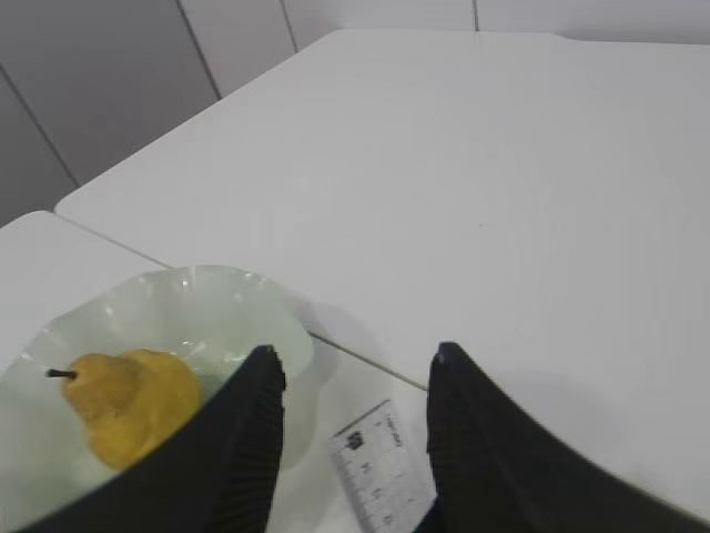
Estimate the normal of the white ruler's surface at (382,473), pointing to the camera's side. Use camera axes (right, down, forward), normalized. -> [0.53, -0.04, -0.85]
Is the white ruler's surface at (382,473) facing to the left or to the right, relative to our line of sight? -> to the right
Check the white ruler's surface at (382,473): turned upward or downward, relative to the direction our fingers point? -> upward
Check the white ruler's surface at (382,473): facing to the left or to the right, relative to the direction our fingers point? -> to the right
